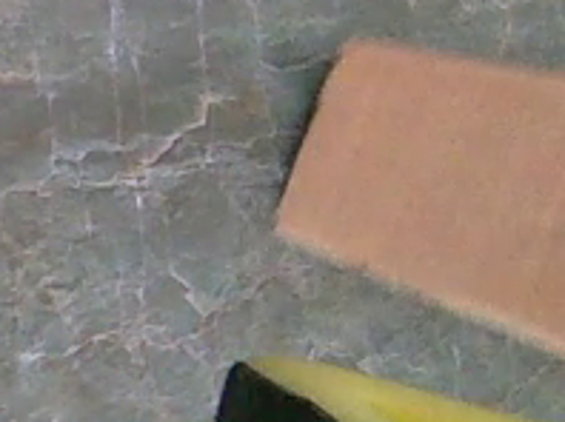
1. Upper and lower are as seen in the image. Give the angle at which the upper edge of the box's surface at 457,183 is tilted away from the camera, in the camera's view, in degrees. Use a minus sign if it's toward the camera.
16
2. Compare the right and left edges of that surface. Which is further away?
left
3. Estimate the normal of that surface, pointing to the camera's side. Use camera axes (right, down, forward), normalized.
(-0.68, -0.22, -0.70)
